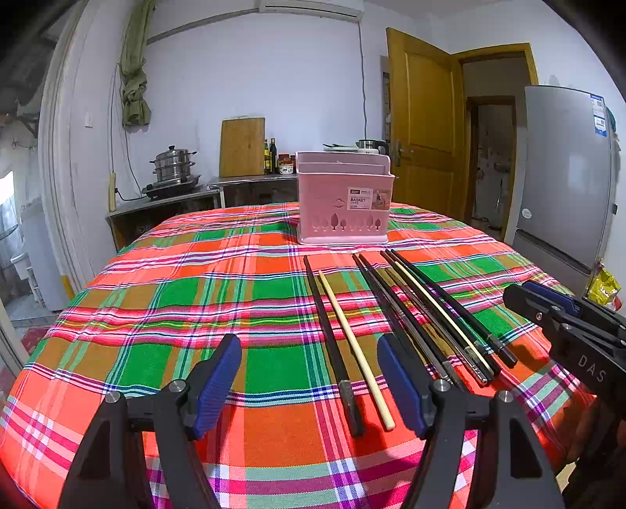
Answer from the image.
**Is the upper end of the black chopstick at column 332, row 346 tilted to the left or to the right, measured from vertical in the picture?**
To the left

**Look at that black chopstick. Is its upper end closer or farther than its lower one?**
Farther

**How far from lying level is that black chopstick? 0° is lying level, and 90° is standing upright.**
1 degree

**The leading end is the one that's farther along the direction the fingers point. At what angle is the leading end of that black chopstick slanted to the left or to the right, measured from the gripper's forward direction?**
8 degrees to the left

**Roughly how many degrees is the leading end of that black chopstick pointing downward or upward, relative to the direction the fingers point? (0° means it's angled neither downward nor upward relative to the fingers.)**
12 degrees upward

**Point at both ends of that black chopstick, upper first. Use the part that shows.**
column 304, row 256 and column 360, row 436

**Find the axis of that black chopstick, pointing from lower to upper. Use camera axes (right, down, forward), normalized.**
x=-0.15, y=-0.38, z=0.91

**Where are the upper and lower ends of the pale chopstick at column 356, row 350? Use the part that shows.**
column 319, row 270 and column 392, row 429

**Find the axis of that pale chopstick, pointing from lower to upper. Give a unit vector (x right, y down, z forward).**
x=-0.19, y=-0.39, z=0.90

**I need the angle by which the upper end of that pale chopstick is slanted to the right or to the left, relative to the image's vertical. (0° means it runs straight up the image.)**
25 degrees to the left

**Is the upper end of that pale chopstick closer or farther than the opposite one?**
Farther

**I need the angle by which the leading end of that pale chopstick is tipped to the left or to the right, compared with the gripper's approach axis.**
10 degrees to the left

